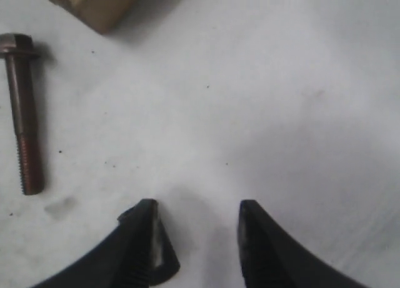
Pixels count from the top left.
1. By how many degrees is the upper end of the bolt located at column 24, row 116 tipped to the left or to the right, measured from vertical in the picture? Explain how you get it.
Ends: upper column 13, row 33; lower column 35, row 194
Result: to the left by 8 degrees
